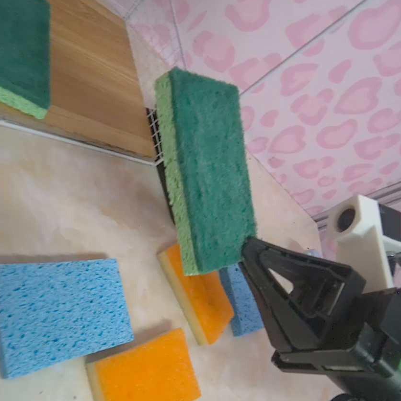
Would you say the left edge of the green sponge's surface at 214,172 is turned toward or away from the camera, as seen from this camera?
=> toward the camera
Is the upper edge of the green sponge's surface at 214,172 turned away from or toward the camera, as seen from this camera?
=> away from the camera
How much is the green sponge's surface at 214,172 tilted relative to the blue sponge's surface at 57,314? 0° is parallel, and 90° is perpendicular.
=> 14°
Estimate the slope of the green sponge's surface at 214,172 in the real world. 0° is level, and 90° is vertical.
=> 14°
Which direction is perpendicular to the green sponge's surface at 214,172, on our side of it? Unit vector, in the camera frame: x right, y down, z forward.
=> [0.76, -0.18, -0.63]
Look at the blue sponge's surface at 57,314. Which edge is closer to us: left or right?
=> the left edge
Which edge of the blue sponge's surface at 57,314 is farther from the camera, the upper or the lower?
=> the upper edge
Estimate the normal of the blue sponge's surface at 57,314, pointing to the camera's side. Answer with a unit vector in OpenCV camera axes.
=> [0.78, -0.39, -0.49]
